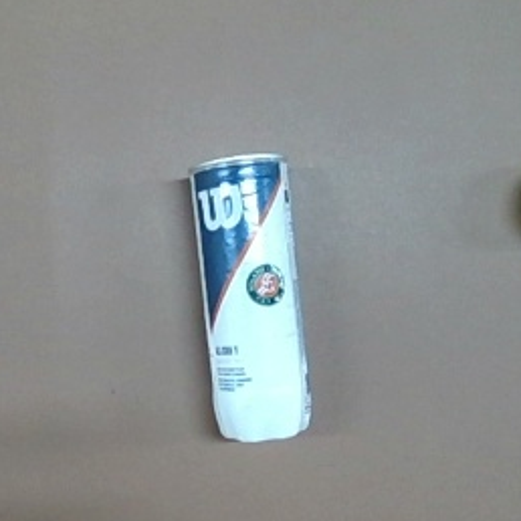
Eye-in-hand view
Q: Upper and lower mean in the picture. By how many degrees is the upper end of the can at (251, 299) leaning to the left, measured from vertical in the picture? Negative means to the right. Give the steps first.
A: Ends: upper (237, 156); lower (264, 440)
Result: 5
